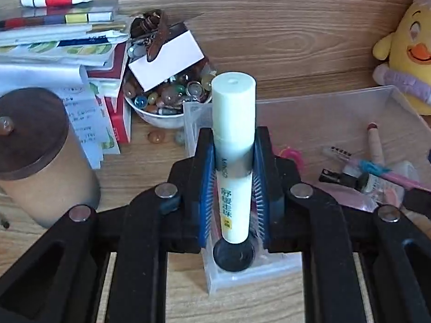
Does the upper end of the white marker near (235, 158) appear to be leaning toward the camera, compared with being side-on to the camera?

Yes.

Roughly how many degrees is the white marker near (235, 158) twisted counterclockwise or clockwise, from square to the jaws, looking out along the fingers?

1° counterclockwise.

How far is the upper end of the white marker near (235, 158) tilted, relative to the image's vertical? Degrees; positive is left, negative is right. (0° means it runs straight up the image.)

1

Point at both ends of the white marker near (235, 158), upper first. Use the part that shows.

(234, 72) and (236, 243)

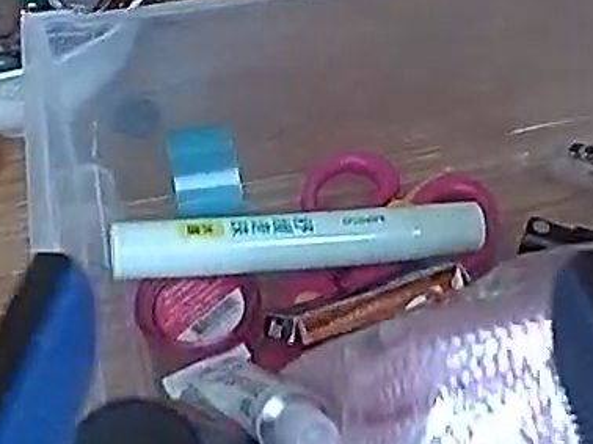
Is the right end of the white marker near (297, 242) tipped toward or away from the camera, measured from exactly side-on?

Away from the camera.

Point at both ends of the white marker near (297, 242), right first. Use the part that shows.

(486, 224) and (108, 254)

